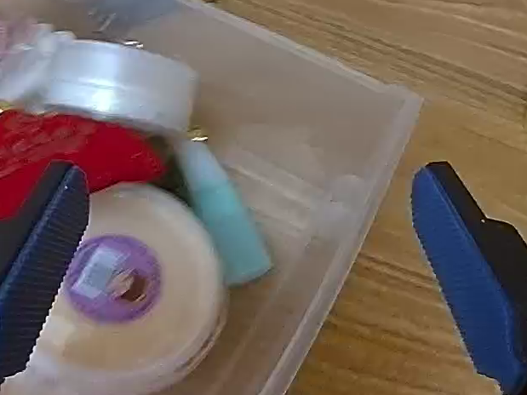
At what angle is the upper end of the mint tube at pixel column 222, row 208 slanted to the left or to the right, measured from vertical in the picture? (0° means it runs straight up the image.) 30° left
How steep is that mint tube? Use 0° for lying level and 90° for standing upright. 1°
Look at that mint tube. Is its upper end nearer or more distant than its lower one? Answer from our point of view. more distant
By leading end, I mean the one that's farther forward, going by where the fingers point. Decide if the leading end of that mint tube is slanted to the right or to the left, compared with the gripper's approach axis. left
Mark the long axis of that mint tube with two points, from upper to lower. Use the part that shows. column 183, row 139 and column 262, row 277
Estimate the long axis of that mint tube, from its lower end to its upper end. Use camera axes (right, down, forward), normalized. [-0.49, -0.79, 0.37]
